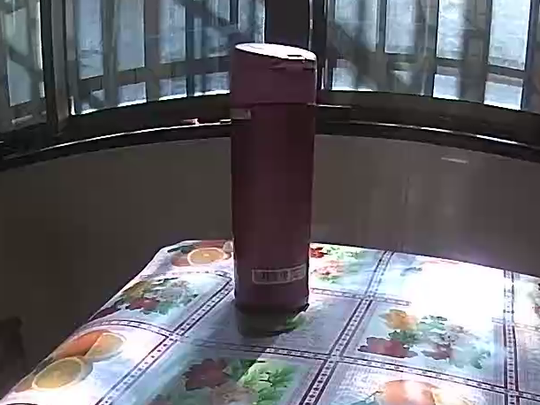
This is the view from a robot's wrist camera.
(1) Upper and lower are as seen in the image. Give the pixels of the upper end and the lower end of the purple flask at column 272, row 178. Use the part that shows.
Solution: column 276, row 42 and column 271, row 317
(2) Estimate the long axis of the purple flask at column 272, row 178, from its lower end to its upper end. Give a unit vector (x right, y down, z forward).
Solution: (0.00, -0.98, -0.20)
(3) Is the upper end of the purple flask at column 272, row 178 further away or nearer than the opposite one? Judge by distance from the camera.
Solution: nearer
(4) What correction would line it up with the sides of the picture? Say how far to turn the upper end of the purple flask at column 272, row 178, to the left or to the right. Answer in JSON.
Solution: {"turn": "left", "degrees": 1}
